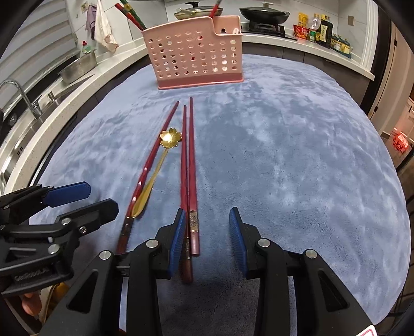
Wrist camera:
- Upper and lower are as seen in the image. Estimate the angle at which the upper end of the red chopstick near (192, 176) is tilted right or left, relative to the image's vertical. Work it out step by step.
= Ends: upper (191, 97); lower (195, 256)
Result: left by 1 degree
